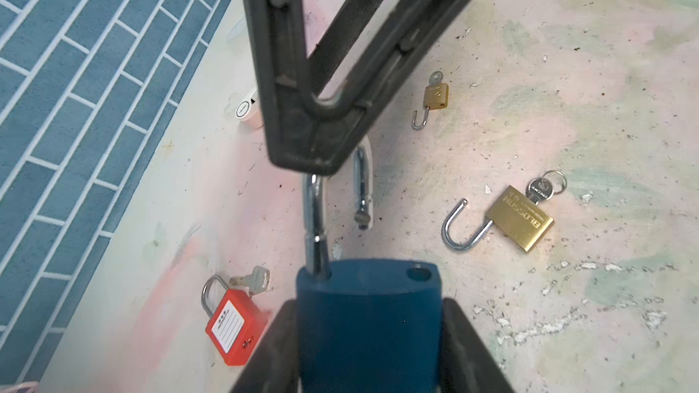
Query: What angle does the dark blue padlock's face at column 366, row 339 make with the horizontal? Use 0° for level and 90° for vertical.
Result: 46°.
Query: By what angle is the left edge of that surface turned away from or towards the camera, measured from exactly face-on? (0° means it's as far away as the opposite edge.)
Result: 5° away.
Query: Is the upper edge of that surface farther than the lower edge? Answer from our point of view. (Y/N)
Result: N
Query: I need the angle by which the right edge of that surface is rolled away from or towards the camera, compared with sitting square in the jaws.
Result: 5° towards.
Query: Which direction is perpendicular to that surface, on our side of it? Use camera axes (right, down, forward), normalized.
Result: (-0.12, 0.34, -0.93)
